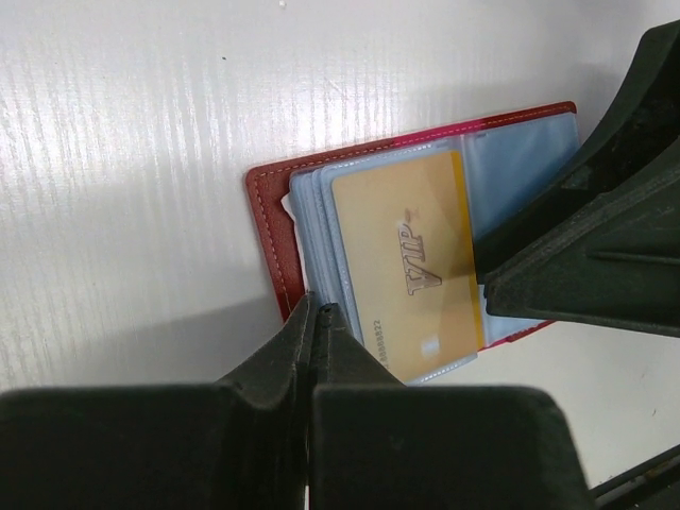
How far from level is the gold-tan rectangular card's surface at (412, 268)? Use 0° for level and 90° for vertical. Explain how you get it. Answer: Normal (right, down, forward): [0.38, 0.12, -0.92]
Up: [0.41, 0.15, -0.90]
Result: 2 deg
